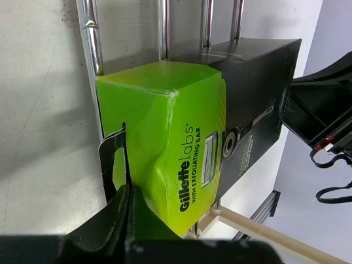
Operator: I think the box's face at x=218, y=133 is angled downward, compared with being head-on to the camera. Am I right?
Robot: yes
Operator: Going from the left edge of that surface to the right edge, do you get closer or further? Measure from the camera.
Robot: further
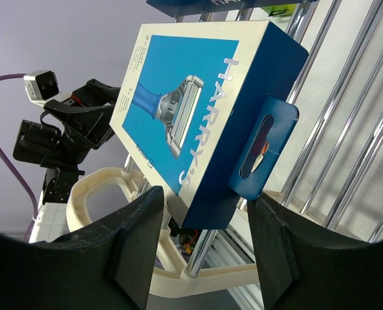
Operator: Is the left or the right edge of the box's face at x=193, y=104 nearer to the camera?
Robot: right
